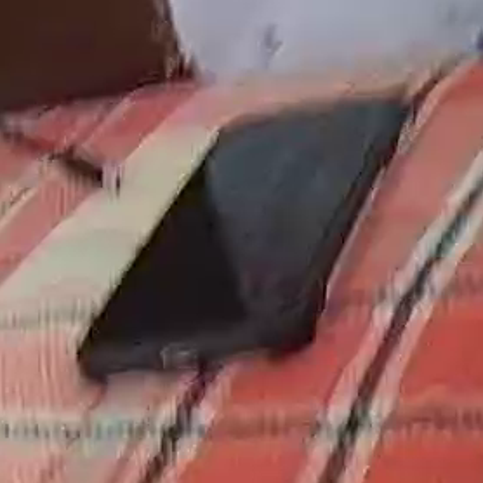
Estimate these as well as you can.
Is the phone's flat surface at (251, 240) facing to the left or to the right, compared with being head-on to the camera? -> to the left
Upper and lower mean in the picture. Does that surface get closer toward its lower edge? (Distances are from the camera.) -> yes
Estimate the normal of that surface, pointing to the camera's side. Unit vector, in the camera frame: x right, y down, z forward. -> (-0.30, -0.85, -0.43)
